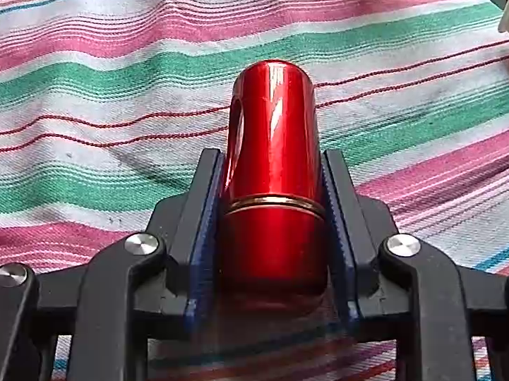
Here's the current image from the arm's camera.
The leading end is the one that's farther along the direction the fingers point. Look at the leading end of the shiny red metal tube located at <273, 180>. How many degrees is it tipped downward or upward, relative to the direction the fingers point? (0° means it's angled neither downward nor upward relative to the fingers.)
up by 28 deg
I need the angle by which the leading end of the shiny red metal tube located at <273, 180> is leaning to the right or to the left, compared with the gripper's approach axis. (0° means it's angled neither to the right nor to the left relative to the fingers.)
right by 3 deg
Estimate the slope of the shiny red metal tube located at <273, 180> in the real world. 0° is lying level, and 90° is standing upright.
1 deg
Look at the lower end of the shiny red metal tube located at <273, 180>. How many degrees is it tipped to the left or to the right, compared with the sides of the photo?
left by 2 deg
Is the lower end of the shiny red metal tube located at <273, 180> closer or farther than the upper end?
closer
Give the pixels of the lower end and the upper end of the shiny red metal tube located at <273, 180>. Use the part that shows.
<268, 300> and <277, 59>
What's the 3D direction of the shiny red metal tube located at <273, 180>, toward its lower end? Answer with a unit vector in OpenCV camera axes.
(-0.06, 0.89, -0.46)
